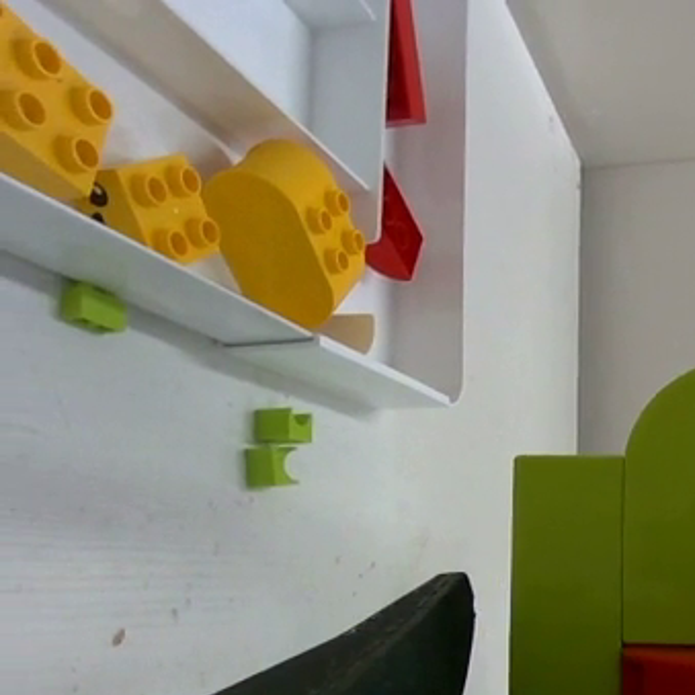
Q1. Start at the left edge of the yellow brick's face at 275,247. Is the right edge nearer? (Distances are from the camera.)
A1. Yes

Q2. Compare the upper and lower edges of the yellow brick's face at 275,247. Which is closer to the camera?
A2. The upper edge

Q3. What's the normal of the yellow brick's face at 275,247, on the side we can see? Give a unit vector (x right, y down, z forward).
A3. (-0.35, 0.52, -0.78)

